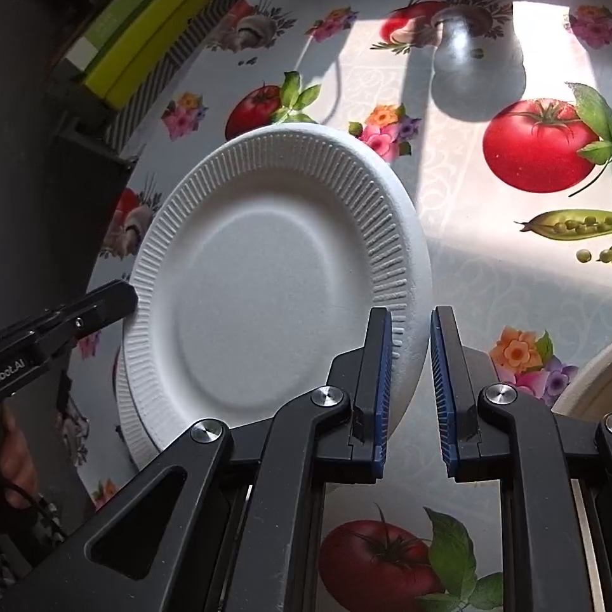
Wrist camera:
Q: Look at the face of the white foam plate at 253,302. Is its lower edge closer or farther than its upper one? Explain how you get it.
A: Normal (right, down, forward): (-0.52, -0.17, -0.83)
Result: Closer
